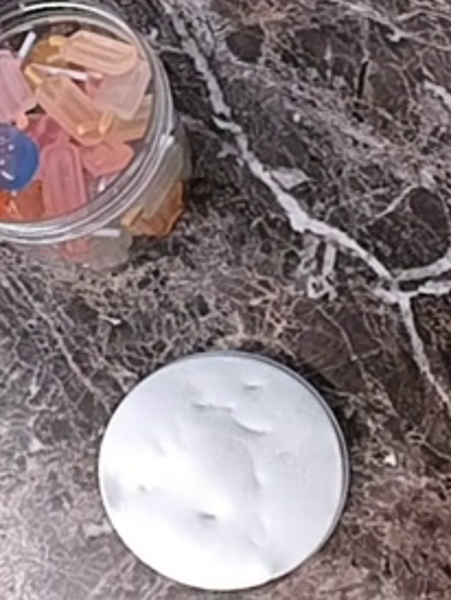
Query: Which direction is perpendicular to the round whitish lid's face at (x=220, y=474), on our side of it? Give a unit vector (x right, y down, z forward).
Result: [-0.13, -0.17, -0.98]
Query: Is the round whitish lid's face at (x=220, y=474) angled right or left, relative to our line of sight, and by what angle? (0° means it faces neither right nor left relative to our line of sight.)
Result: left by 8 degrees
